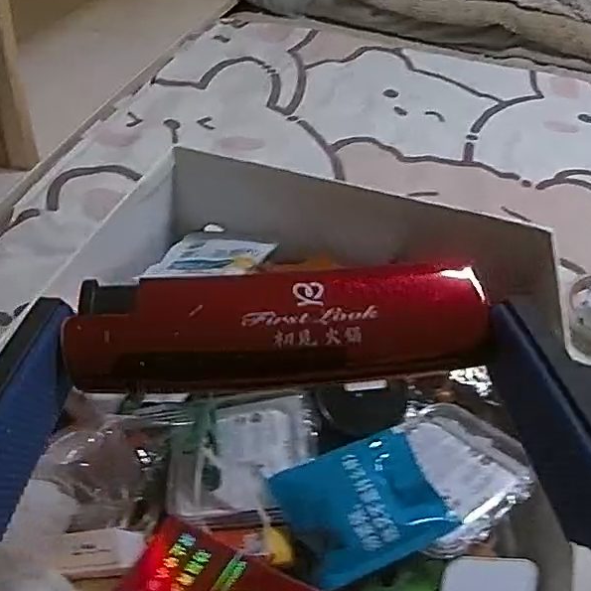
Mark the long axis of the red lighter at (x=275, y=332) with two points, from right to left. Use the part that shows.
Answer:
(x=488, y=309) and (x=61, y=338)
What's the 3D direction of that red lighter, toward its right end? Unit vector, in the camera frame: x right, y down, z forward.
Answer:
x=0.99, y=-0.07, z=0.11
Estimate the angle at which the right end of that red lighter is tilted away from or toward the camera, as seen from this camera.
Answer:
5 deg away
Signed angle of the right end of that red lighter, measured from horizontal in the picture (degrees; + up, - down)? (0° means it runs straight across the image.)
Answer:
4
